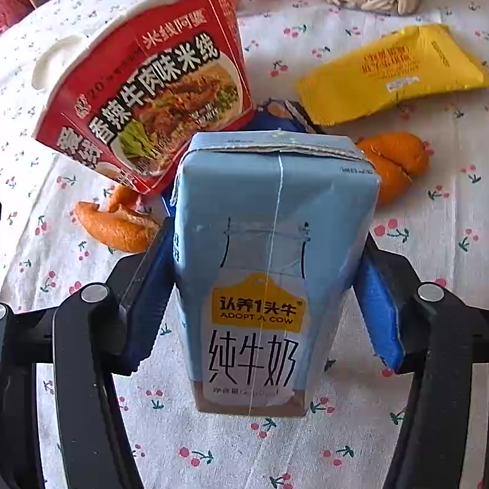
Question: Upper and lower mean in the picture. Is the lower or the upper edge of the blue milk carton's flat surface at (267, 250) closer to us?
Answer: Upper.

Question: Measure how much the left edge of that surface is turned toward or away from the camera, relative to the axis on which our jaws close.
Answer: 1° toward.

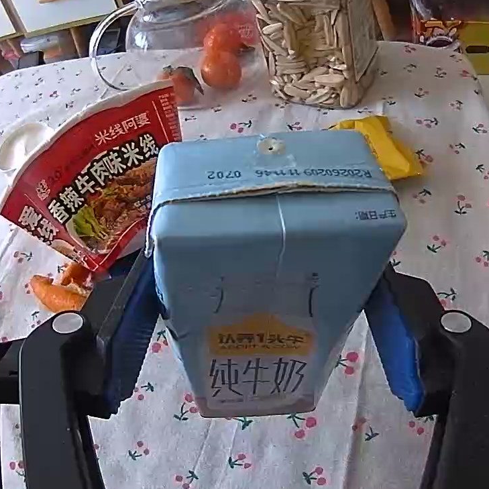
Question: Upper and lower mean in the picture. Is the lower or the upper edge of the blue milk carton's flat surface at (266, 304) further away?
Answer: Lower.

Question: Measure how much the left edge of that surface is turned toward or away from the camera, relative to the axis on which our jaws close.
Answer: 3° toward.

